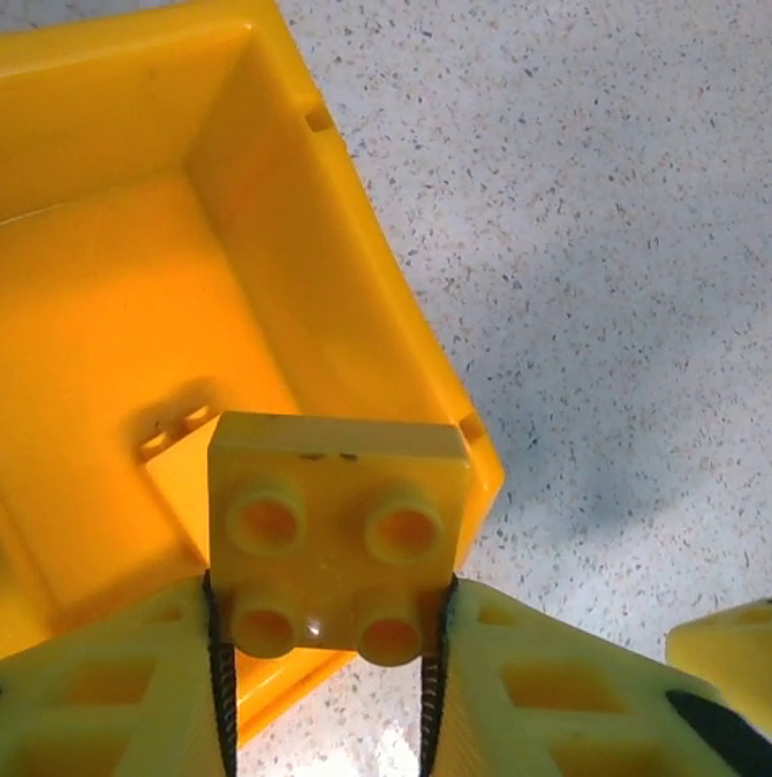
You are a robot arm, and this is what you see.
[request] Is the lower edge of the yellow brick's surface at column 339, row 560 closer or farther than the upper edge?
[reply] farther
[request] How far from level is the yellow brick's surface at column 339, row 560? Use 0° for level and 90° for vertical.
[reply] 33°
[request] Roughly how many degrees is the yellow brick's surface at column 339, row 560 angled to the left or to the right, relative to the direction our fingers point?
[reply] right by 2°
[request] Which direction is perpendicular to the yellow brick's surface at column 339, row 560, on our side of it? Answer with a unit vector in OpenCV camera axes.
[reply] x=0.11, y=0.26, z=-0.96
